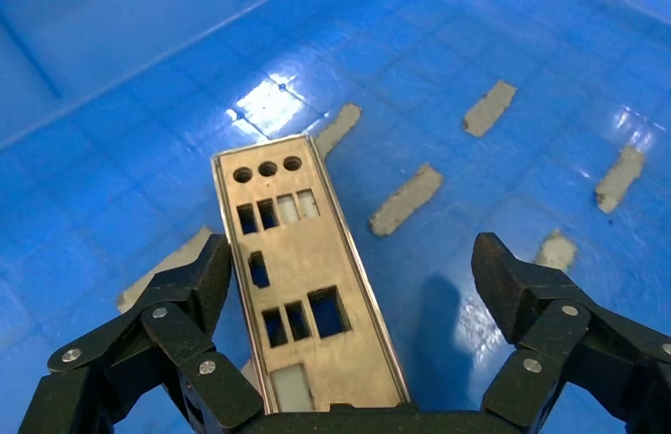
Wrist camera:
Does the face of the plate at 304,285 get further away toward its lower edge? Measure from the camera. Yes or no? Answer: No
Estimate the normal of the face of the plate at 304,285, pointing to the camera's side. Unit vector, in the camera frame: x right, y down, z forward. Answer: x=0.07, y=-0.49, z=-0.87
